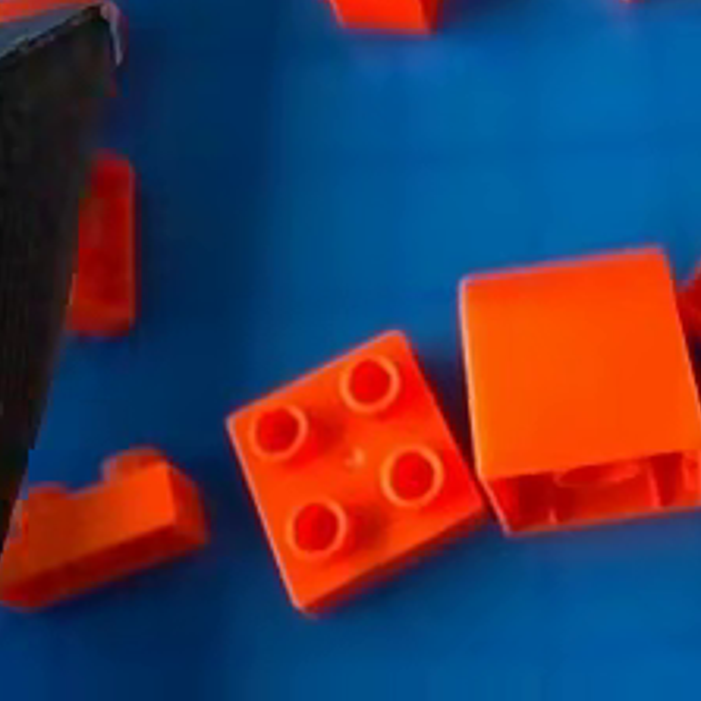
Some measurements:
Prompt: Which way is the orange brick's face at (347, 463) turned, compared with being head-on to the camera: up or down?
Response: up

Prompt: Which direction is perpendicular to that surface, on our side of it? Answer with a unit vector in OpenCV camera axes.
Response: [-0.15, -0.34, -0.93]

